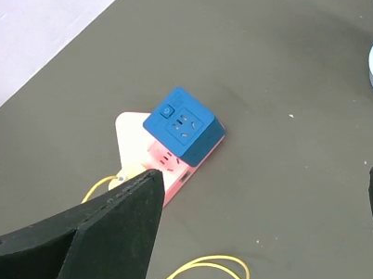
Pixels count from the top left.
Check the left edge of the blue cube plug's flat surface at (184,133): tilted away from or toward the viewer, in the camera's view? Away.
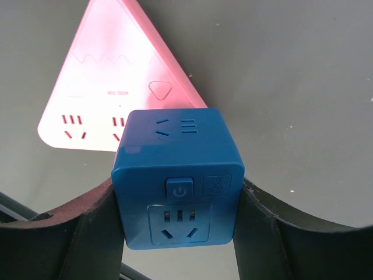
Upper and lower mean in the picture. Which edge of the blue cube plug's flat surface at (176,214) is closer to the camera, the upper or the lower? Upper.
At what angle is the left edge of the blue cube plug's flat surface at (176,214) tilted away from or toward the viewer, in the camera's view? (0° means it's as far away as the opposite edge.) 3° toward.
